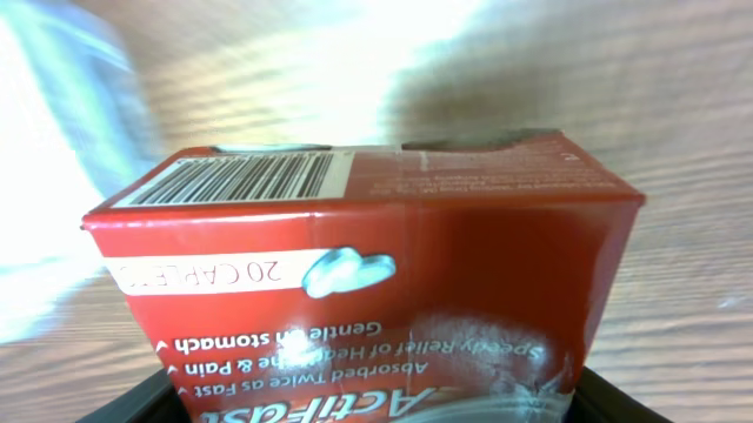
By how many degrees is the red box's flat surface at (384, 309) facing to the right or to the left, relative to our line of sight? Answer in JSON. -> {"direction": "right", "degrees": 3}
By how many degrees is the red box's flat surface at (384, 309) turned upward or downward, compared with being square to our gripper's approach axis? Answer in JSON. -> {"direction": "none", "degrees": 0}
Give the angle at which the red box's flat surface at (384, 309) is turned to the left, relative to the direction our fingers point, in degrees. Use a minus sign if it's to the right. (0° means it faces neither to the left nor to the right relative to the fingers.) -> -1
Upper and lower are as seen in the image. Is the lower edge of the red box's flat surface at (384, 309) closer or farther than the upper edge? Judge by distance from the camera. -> farther
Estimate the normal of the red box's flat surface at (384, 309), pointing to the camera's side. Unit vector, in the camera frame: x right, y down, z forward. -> (0.02, 0.42, -0.91)
